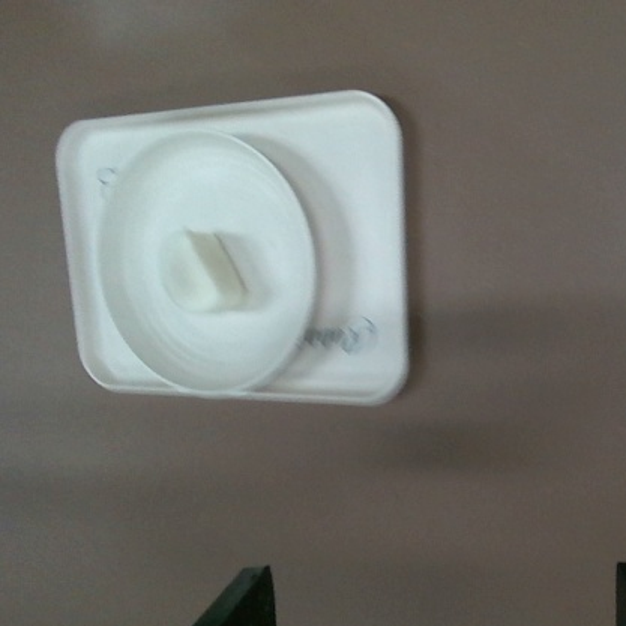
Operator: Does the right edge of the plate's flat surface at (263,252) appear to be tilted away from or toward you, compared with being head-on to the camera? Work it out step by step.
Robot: Normal (right, down, forward): [-0.54, 0.07, -0.84]
Result: toward
